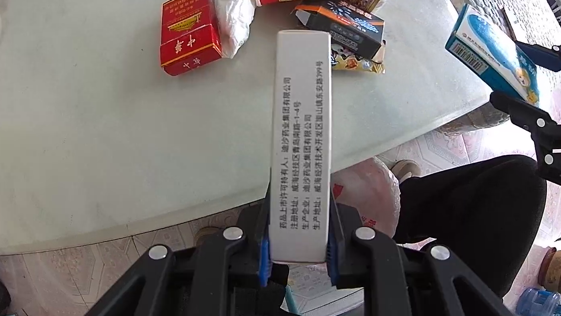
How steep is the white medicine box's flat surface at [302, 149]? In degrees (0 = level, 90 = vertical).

11°

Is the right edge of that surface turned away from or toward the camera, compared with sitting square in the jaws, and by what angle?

3° toward

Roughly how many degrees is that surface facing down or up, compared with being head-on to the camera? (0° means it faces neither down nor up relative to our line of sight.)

3° up

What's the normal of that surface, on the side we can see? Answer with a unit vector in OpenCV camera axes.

x=-0.11, y=-0.01, z=-0.99

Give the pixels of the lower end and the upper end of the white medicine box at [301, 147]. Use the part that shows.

[298, 263] and [304, 30]

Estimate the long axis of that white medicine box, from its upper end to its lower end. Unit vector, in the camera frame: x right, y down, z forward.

x=-0.04, y=1.00, z=-0.01

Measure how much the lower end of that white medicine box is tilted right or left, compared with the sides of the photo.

2° left

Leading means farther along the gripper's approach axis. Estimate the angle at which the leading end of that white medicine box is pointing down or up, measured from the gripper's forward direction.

66° up

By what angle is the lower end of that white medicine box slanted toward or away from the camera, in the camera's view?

4° toward

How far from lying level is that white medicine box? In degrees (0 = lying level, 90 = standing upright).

2°

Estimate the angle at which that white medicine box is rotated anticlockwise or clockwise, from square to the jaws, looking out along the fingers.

2° clockwise

